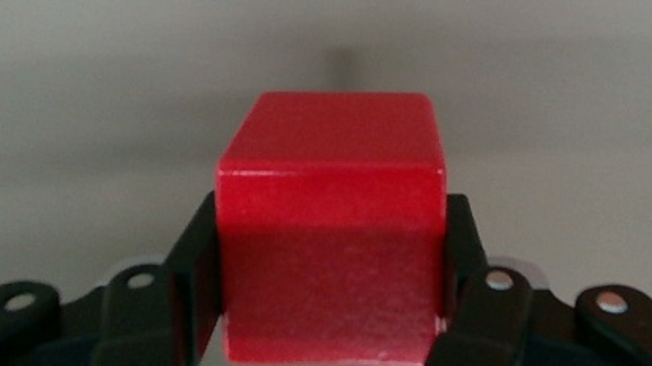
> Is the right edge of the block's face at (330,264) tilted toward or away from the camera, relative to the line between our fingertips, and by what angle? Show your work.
Normal (right, down, forward): [-0.08, 0.41, -0.91]
Line between the fingertips: [1.00, -0.01, -0.08]
Result: 0 degrees
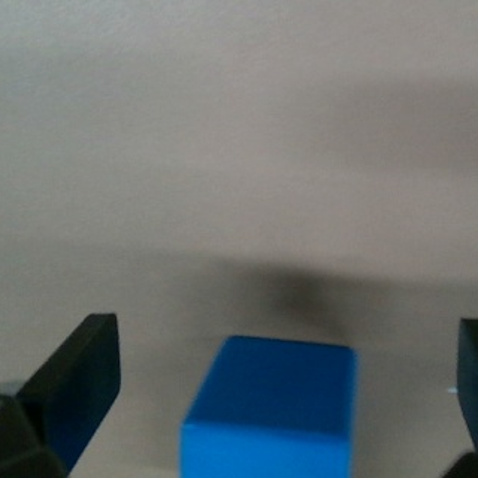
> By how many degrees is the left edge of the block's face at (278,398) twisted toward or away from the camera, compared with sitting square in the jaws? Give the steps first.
Normal (right, down, forward): [0.04, -0.92, -0.39]
Line between the fingertips: [0.99, 0.00, -0.15]
Result: toward the camera by 6 degrees
